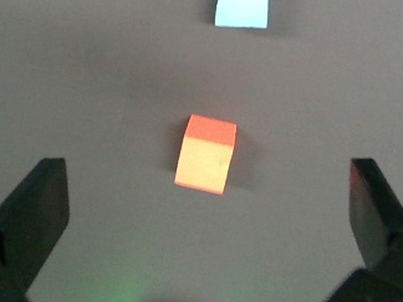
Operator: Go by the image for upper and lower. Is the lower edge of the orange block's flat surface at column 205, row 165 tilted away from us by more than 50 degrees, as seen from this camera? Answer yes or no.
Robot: No
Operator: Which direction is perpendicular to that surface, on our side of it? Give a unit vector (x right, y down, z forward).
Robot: (-0.11, 0.45, -0.88)
